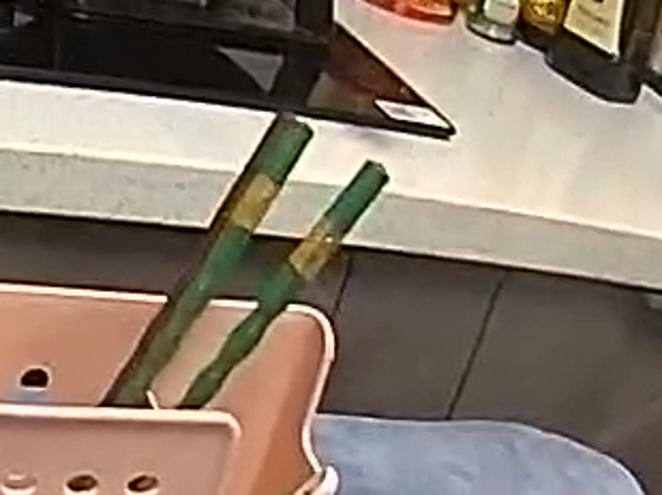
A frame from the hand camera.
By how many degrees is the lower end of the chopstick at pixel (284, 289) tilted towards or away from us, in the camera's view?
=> Away from us by 6 degrees.
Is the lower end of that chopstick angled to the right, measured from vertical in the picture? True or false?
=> False.
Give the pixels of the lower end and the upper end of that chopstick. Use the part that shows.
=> (184, 411) and (381, 167)
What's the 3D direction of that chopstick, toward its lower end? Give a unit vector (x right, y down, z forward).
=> x=-0.64, y=0.77, z=0.06
